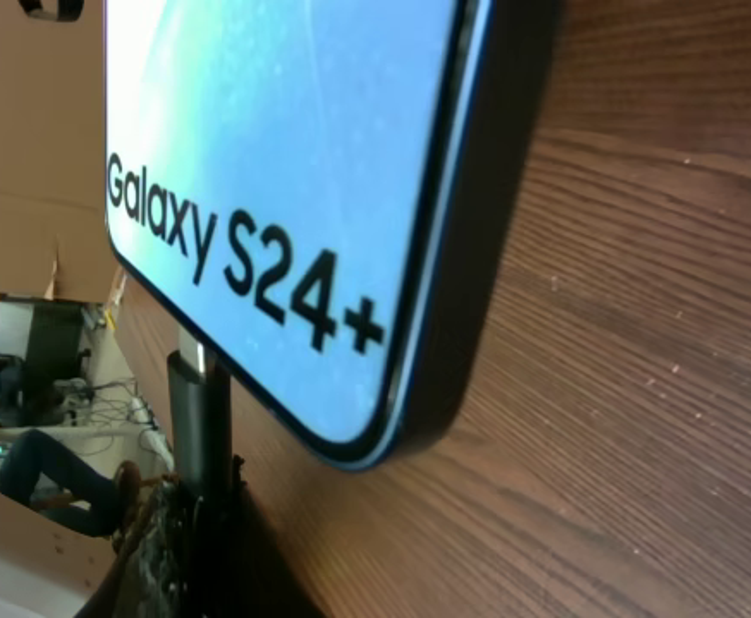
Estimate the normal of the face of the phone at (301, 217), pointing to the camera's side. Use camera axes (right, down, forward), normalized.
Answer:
[-0.72, 0.07, -0.69]
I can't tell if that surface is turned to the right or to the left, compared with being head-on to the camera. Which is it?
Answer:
Left
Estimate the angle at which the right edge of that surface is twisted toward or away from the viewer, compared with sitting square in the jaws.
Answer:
Toward by 61°
